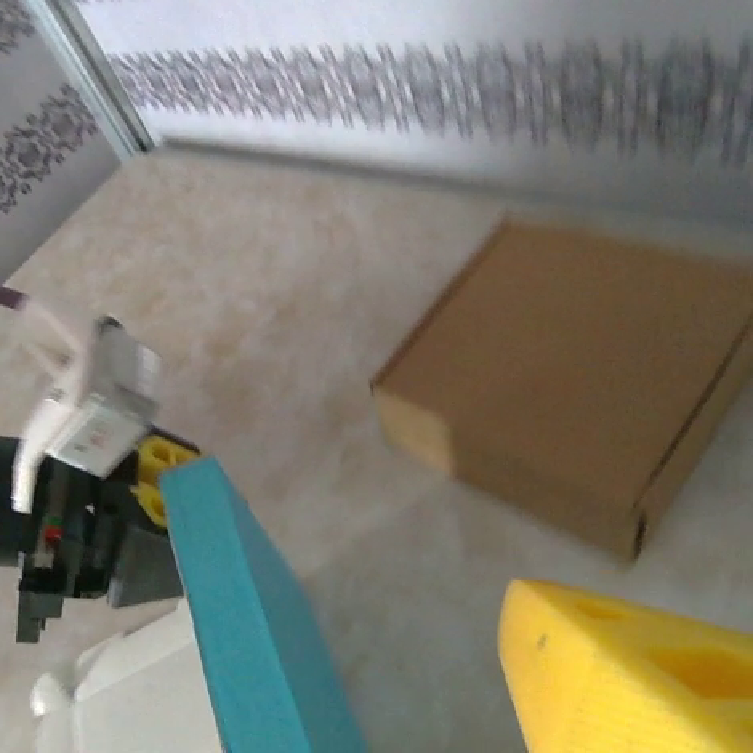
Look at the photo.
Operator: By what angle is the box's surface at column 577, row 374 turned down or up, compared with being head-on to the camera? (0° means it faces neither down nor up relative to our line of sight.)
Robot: Up by 36 degrees.
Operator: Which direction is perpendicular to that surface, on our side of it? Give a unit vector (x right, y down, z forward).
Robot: [-0.25, -0.58, -0.77]
